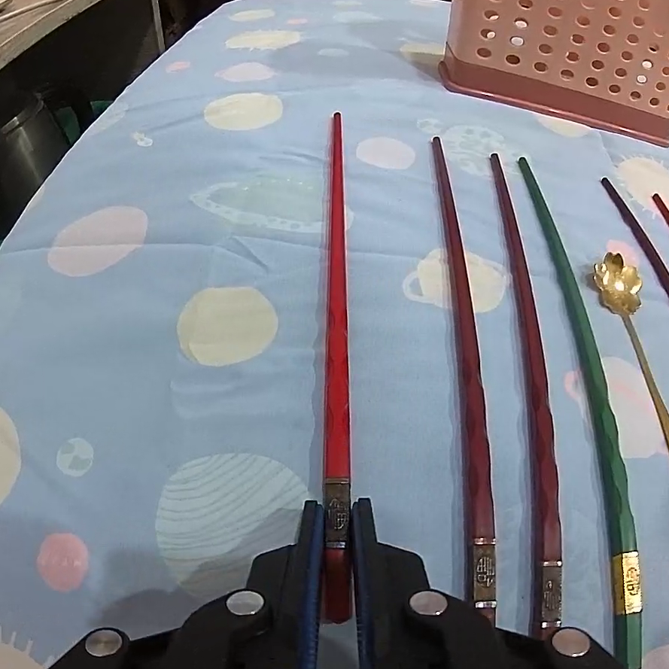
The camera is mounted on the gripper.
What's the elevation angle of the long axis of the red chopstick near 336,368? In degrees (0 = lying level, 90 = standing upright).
1°
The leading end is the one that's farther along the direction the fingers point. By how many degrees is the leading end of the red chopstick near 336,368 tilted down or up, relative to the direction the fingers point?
46° up
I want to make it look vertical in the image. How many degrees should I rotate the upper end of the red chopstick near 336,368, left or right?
0°
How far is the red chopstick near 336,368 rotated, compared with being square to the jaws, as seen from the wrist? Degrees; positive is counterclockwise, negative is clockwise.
0
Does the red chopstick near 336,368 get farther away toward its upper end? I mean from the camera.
Yes
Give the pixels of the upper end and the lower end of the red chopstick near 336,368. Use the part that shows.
336,114 and 337,623
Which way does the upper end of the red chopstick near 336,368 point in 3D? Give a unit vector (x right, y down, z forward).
(0.00, -0.81, 0.58)
